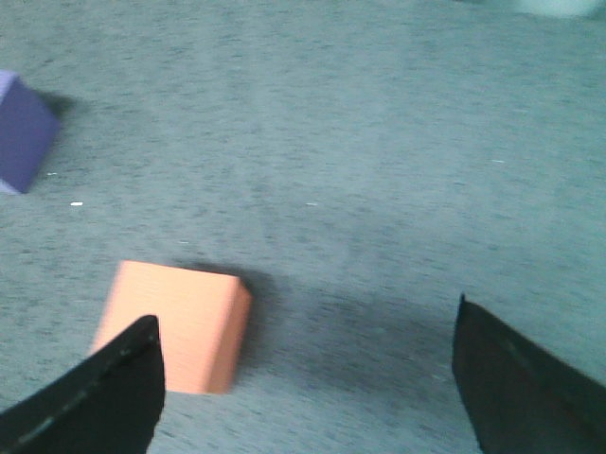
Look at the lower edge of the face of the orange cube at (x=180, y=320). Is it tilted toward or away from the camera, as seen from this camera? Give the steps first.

Normal (right, down, forward): (-0.01, -0.33, -0.95)
Result: Toward the camera

